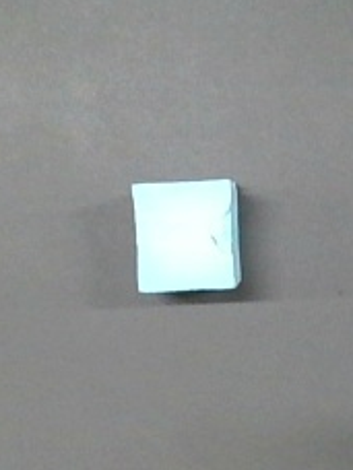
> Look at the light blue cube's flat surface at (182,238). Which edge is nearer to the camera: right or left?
Right.
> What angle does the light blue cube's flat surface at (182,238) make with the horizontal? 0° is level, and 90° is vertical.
1°.
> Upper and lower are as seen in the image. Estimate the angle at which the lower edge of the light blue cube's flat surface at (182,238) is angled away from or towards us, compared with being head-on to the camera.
Away by 1°.
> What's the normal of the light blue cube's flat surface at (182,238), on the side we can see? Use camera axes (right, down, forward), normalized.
x=-0.15, y=0.02, z=-0.99
